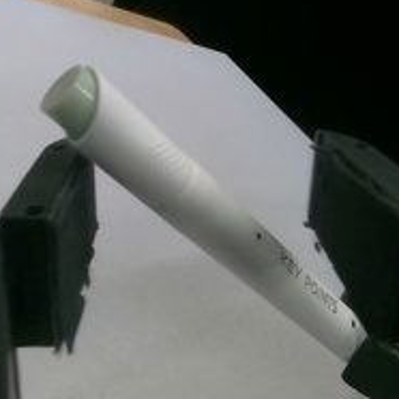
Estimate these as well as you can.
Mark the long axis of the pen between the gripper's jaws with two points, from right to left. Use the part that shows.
(358, 348) and (55, 82)

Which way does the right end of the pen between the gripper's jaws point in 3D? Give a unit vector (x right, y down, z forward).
[0.60, 0.53, 0.60]

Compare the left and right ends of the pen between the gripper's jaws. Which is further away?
The right end.

